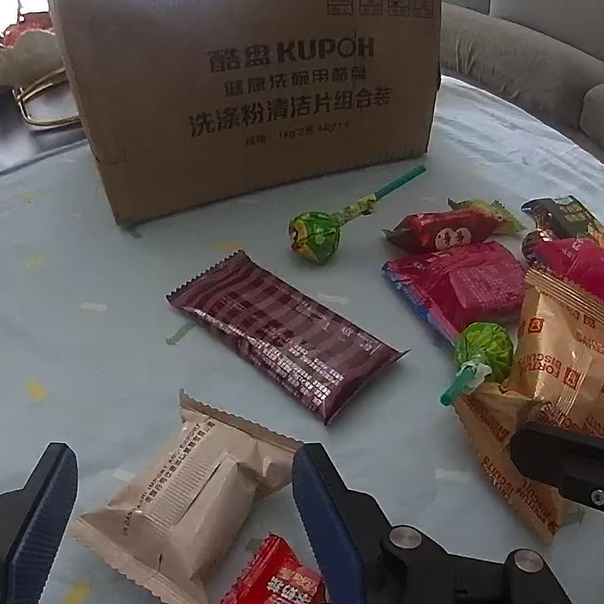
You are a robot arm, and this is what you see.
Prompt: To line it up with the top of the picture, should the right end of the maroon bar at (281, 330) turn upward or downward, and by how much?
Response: turn it 36° upward

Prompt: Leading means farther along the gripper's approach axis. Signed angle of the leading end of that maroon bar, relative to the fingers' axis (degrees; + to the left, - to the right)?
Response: 38

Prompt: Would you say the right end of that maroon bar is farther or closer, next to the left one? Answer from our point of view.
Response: closer

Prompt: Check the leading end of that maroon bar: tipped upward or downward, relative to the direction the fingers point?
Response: upward

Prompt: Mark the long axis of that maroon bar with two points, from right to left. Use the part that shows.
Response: (374, 400) and (186, 263)

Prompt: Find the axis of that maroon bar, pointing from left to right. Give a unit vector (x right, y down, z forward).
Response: x=0.74, y=0.48, z=-0.48

